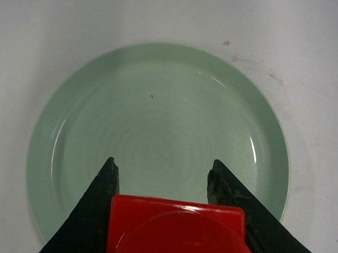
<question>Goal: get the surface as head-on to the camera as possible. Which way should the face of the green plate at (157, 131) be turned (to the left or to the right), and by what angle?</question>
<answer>turn it 3 degrees right</answer>
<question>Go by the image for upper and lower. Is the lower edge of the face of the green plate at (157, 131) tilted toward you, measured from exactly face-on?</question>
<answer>yes</answer>
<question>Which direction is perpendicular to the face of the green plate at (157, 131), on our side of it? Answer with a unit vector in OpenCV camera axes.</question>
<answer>x=-0.02, y=-0.35, z=-0.93</answer>
